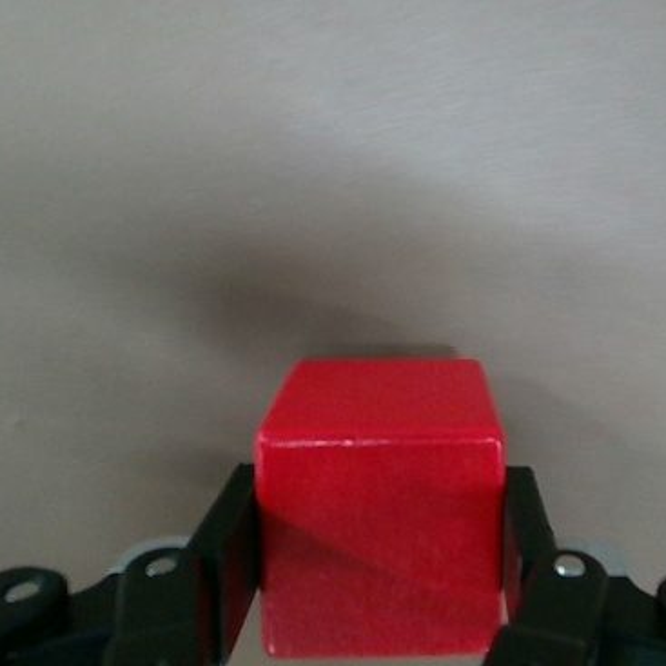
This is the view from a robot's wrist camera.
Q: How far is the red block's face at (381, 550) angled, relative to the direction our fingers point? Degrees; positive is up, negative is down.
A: 0
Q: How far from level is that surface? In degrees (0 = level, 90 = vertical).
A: 1°
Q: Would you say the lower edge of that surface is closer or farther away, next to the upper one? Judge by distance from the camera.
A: farther away
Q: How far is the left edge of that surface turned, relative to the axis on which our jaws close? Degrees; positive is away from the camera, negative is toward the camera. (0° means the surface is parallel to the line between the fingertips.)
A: -2
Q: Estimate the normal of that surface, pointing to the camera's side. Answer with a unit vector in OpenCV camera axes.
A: x=-0.09, y=0.22, z=-0.97
